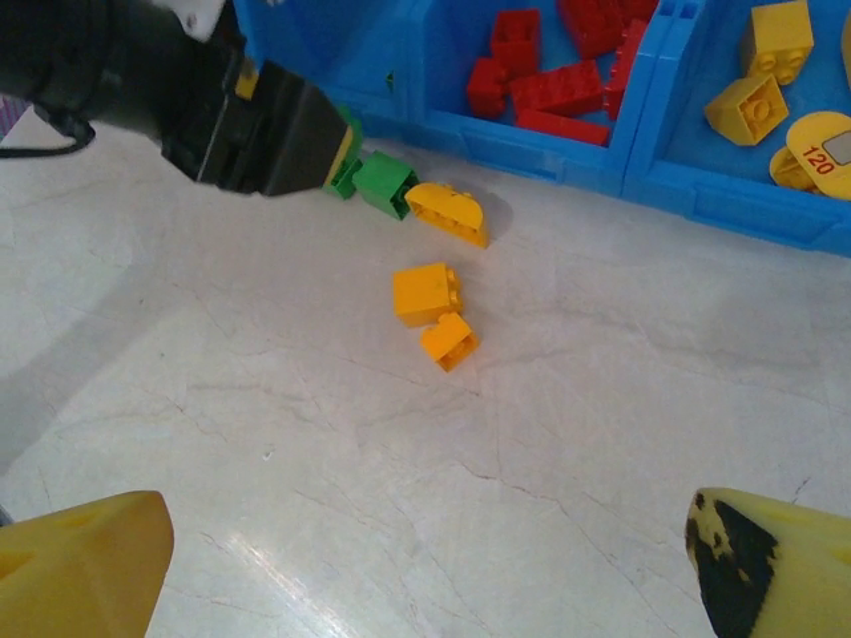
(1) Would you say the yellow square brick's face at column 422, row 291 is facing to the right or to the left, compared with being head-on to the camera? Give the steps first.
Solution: Normal (right, down, forward): x=-0.26, y=-0.33, z=-0.91
Result: To the left.
